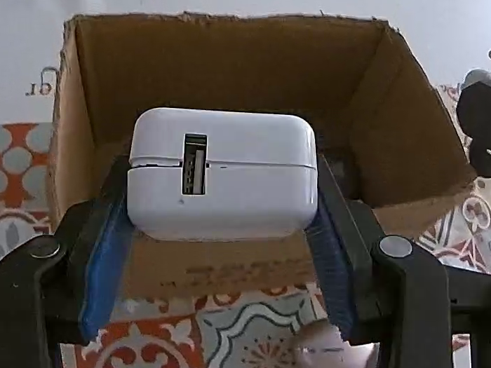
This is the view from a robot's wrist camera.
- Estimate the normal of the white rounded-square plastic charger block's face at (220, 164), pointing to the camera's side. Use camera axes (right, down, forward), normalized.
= (0.13, -0.20, -0.97)
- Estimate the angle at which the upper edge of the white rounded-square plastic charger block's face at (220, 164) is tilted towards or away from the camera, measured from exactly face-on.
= 14 deg away from the camera
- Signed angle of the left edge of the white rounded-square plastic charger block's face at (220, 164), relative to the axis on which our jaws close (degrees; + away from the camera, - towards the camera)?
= -3
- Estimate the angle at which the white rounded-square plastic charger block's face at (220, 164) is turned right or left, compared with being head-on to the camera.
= 5 deg right
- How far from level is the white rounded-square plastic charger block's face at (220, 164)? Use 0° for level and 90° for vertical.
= 18 deg
